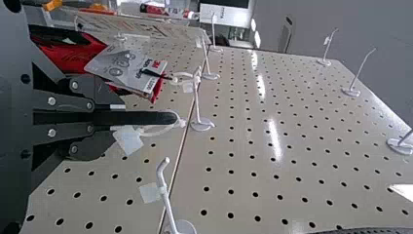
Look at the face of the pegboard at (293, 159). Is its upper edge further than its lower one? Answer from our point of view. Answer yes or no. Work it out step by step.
Normal (right, down, forward): x=0.07, y=-0.79, z=-0.61
Result: Yes.
